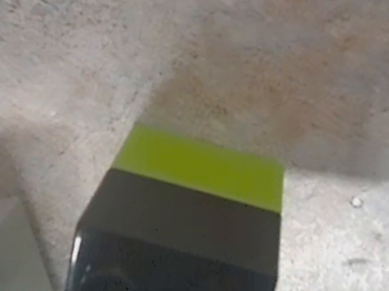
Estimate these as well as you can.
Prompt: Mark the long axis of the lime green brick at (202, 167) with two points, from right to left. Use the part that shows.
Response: (285, 191) and (119, 142)

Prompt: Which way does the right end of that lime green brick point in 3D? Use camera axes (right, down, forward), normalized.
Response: [0.96, 0.27, -0.04]

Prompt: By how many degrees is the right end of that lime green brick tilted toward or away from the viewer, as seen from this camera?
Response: toward by 1 deg

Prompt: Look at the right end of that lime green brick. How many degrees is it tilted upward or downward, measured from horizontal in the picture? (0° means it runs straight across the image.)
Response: down by 16 deg

